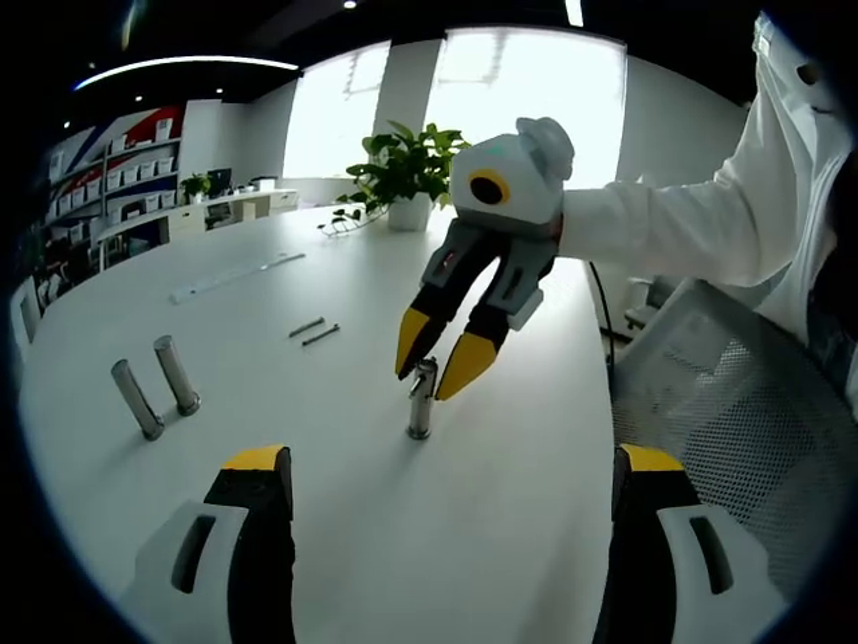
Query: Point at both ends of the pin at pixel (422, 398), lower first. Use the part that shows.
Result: (417, 439) and (428, 356)
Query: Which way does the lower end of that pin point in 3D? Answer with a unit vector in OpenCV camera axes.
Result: x=-0.13, y=0.90, z=0.41
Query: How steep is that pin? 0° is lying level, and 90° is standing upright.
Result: 85 degrees.
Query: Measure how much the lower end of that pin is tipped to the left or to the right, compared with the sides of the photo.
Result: 8 degrees to the left.
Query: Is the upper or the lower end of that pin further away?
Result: The lower end.
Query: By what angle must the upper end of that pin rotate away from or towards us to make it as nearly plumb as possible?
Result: Turn it 5 degrees towards us.
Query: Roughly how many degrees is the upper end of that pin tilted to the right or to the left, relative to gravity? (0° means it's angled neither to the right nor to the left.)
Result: 0 degrees.
